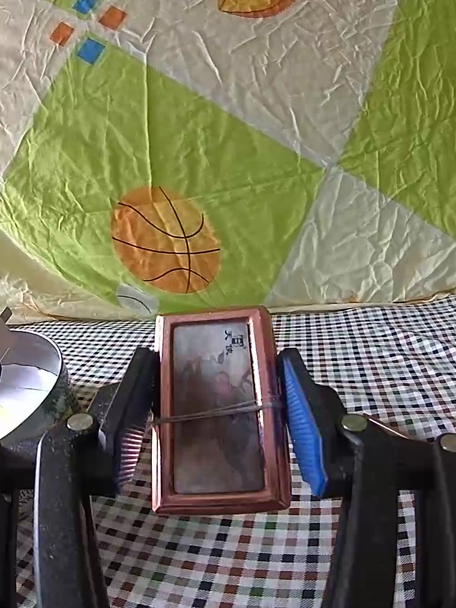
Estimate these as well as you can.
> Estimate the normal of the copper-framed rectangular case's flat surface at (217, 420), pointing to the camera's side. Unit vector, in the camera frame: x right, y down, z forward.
(-0.09, -0.50, -0.86)
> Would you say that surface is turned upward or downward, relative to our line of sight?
Upward.
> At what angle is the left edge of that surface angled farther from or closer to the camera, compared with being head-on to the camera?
7° farther from the camera.
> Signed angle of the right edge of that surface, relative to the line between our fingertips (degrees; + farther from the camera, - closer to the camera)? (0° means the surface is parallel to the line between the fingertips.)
-7
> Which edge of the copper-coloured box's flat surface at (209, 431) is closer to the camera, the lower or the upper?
The lower edge.
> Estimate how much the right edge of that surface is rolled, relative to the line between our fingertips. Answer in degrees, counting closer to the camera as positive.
7
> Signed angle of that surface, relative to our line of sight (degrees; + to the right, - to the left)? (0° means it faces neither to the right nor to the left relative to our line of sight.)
-8
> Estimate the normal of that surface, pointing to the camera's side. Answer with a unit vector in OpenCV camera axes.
(-0.09, -0.50, -0.86)
